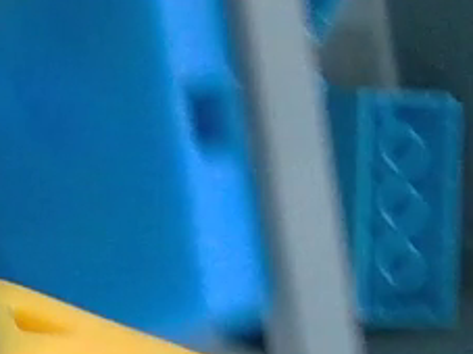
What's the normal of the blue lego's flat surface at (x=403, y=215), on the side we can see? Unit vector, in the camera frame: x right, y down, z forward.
(0.55, 0.12, -0.83)

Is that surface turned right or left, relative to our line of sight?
Right.

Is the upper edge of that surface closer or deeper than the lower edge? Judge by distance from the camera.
Closer.

